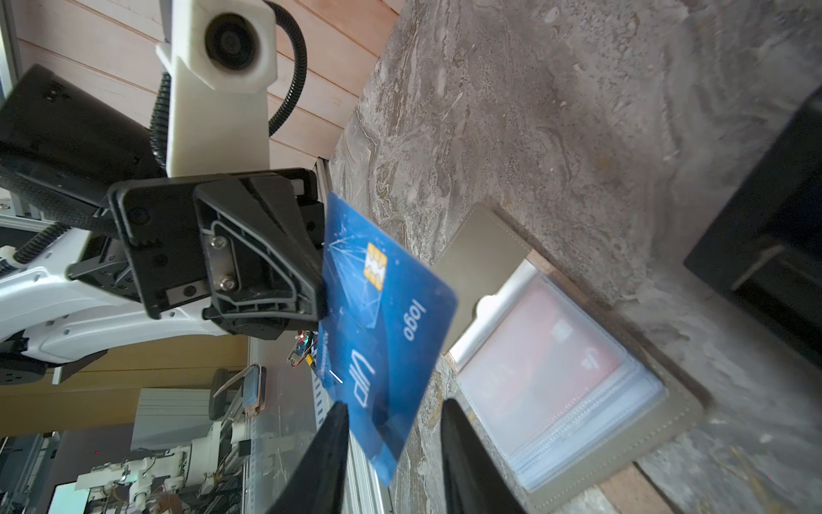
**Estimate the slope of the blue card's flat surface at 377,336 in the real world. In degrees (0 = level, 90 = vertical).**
22°.

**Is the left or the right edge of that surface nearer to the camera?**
The right edge.

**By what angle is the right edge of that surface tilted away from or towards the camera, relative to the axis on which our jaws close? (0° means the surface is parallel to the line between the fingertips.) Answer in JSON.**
{"direction": "towards", "degrees": 47}

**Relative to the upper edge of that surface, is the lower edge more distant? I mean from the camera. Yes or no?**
Yes.

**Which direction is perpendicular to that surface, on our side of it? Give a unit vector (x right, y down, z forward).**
(-0.68, 0.19, -0.70)

